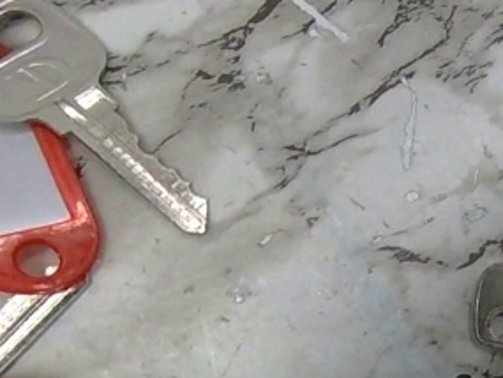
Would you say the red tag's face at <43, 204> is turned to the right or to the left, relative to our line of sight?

to the left

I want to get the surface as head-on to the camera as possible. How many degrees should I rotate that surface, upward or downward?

turn it downward by 12 deg

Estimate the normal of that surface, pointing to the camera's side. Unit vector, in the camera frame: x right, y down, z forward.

x=-0.11, y=-0.22, z=-0.97

